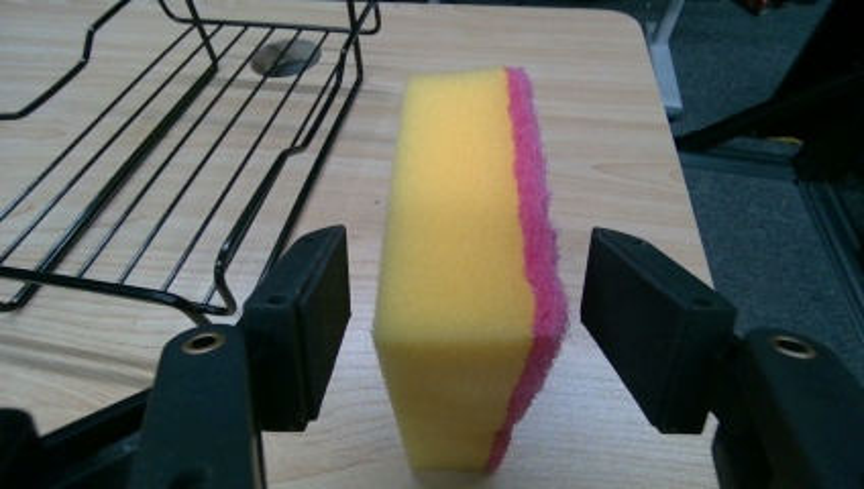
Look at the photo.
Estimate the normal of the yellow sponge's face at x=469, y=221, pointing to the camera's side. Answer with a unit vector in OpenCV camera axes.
(-0.05, -0.59, -0.80)
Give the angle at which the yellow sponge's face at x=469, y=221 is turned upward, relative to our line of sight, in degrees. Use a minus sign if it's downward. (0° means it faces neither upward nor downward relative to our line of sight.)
39
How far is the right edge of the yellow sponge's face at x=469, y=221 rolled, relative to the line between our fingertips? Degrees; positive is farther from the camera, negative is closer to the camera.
-4
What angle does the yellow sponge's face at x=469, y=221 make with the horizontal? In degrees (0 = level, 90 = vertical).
1°
